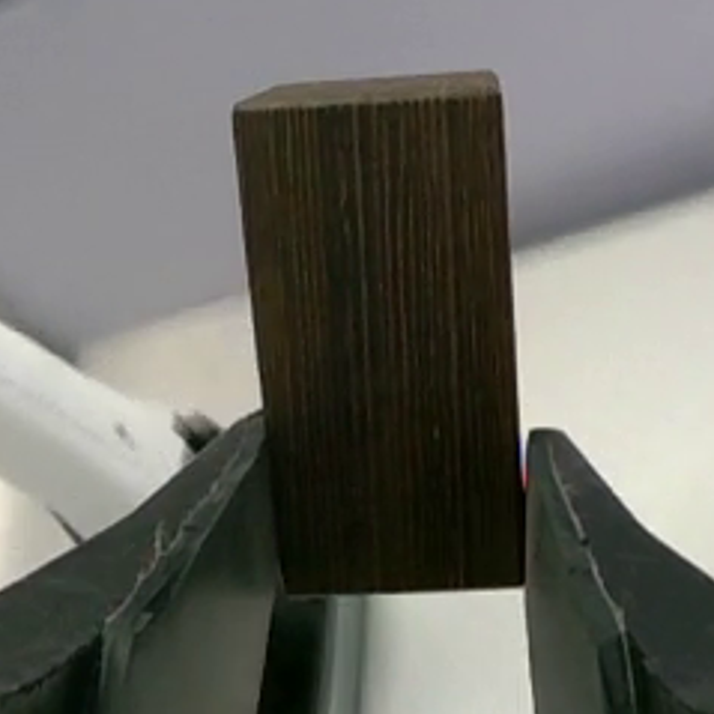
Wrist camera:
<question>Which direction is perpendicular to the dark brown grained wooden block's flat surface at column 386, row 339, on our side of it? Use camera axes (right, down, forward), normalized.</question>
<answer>(-0.08, 0.31, -0.95)</answer>
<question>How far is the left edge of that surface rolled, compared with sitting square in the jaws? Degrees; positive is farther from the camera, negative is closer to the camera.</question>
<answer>0</answer>
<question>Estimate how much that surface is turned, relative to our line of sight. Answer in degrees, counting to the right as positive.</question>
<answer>-3</answer>
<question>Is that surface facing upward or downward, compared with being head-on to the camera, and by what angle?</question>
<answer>Down by 17 deg</answer>
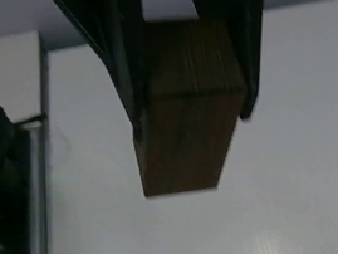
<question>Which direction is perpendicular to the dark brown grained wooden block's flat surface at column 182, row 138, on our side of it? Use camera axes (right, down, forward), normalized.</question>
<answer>(0.19, 0.79, -0.58)</answer>
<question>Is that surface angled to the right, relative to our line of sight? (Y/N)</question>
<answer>Y</answer>
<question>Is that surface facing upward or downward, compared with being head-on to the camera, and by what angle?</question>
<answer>Down by 55 deg</answer>
